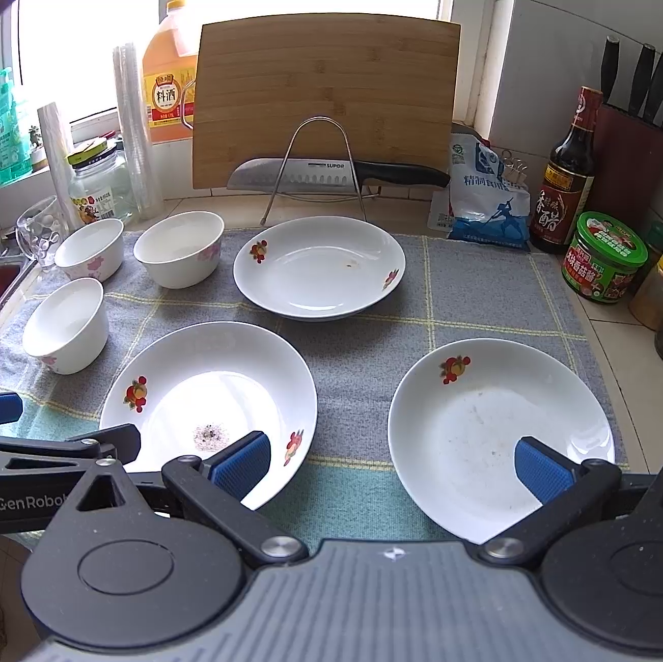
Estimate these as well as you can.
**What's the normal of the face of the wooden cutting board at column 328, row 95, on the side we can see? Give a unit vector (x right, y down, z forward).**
x=-0.05, y=0.45, z=-0.89

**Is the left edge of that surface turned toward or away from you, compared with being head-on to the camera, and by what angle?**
Away by 4°

